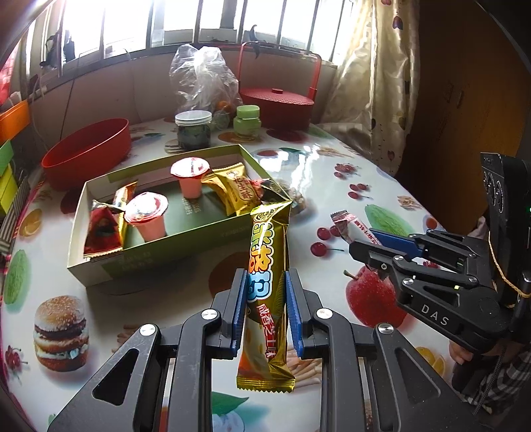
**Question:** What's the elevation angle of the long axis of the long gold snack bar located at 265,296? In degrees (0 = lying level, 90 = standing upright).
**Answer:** 9 deg.

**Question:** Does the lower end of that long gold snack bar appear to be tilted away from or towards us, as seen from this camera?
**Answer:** Towards.

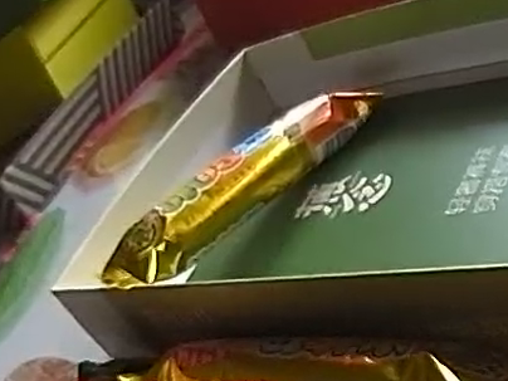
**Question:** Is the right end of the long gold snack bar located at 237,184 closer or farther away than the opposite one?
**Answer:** Farther away.

